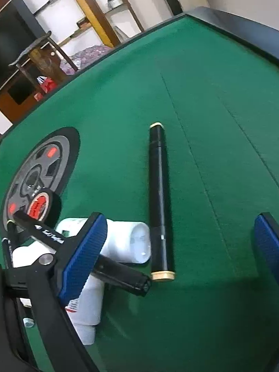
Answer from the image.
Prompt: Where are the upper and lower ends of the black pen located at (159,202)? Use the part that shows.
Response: (156,122) and (164,281)

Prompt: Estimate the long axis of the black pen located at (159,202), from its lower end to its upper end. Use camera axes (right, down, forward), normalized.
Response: (0.03, -0.82, 0.57)

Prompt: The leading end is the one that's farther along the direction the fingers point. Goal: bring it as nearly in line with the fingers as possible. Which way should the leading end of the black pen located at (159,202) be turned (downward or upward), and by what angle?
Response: Turn it 32 degrees downward.

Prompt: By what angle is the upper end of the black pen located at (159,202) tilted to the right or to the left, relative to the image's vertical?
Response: 3 degrees to the left.

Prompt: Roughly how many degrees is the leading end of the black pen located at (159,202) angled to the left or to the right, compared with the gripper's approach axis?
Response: 6 degrees to the left.

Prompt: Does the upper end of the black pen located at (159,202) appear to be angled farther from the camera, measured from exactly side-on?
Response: Yes.

